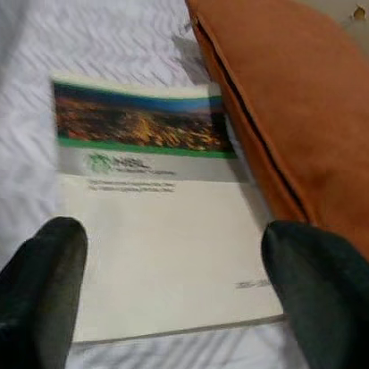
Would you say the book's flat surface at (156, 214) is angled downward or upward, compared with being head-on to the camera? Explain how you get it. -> Normal (right, down, forward): (0.38, -0.60, -0.70)
Result: upward
